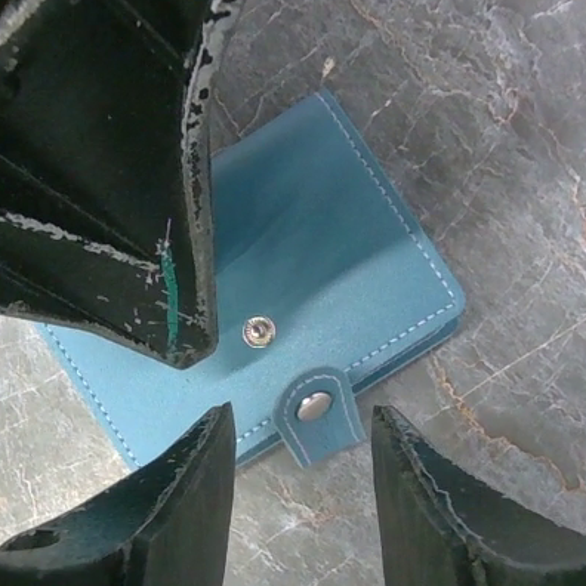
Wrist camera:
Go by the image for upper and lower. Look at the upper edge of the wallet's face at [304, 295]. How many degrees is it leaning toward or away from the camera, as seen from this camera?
2° away.
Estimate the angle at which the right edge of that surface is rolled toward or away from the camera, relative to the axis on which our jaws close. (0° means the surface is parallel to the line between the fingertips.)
1° toward.
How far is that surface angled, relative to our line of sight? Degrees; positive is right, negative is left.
-2
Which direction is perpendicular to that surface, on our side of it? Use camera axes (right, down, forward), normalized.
x=-0.05, y=-0.03, z=-1.00
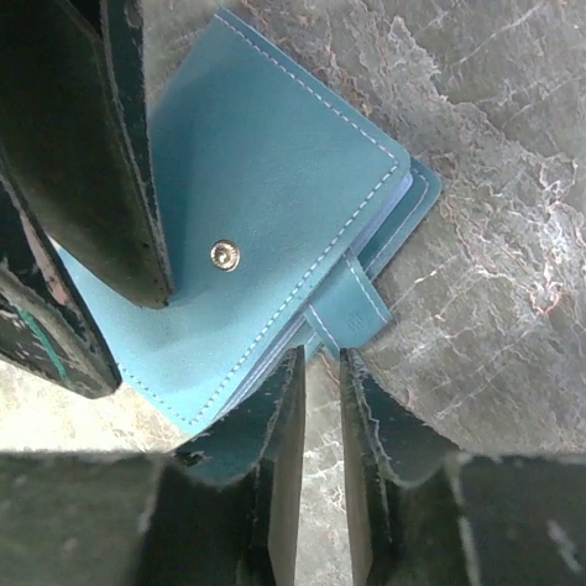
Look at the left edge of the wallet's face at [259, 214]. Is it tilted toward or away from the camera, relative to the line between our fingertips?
Away.
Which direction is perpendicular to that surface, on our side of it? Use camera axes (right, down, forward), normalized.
x=-0.24, y=0.09, z=-0.97
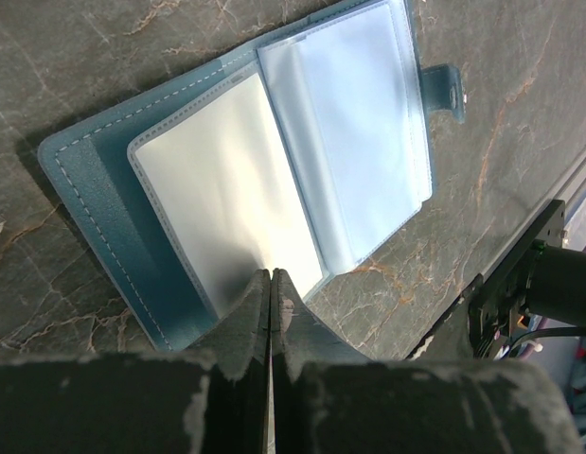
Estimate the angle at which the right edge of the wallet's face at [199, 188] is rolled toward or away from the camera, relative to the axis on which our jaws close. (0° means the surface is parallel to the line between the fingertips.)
37° away.
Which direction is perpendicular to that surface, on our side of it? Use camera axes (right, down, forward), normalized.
x=0.64, y=0.21, z=-0.74
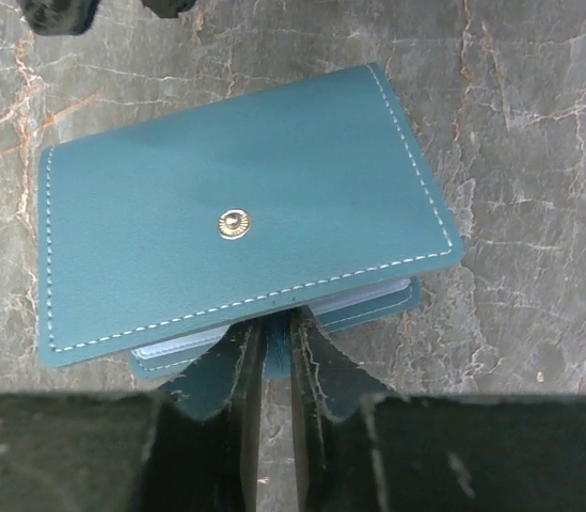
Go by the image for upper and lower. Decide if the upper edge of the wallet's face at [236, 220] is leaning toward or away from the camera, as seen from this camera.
Away.
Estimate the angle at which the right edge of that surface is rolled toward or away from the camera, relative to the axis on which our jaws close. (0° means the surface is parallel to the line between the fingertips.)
7° toward.
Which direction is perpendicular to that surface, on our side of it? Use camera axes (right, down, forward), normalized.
x=-0.09, y=-0.44, z=-0.89
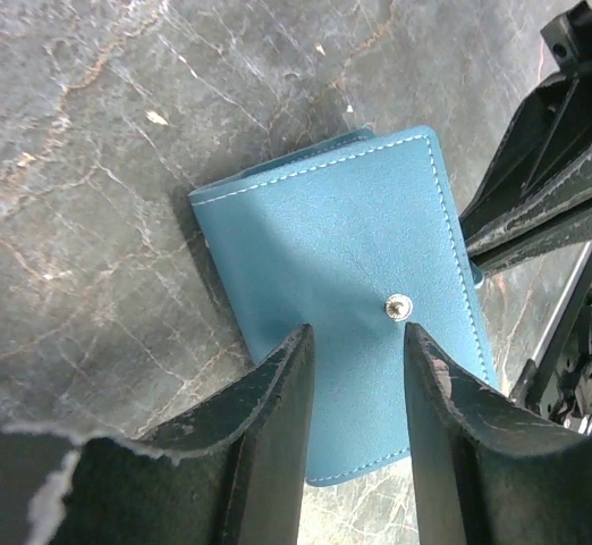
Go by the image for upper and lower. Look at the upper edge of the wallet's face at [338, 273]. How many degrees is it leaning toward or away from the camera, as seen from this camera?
12° toward.
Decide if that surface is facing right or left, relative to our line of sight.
Right.
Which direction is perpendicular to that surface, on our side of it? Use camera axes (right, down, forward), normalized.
x=0.10, y=0.20, z=-0.97
